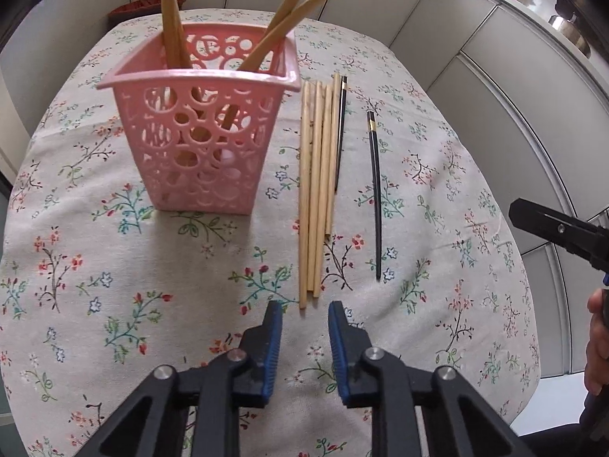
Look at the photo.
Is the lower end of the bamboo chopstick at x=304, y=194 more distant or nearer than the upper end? nearer
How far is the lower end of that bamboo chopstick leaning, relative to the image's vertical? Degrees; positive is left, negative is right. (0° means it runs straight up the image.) 1
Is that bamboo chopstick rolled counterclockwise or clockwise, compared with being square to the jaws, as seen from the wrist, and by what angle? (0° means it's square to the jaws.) clockwise by 1 degree
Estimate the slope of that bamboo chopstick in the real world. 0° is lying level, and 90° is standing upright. 1 degree
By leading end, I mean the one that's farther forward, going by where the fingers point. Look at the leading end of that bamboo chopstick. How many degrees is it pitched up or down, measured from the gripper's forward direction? up by 52 degrees
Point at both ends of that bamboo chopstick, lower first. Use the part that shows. x=302, y=309 and x=306, y=81
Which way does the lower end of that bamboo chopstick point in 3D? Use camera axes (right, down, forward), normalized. [-0.01, 0.89, -0.46]
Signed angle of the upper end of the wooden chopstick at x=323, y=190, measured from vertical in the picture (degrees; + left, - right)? -3
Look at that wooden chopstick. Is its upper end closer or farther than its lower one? farther
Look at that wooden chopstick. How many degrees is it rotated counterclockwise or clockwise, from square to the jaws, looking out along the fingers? clockwise by 7 degrees
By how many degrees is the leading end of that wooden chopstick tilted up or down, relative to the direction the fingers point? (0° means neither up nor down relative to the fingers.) up by 52 degrees
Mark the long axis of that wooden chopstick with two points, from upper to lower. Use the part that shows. x=328, y=84 and x=316, y=298
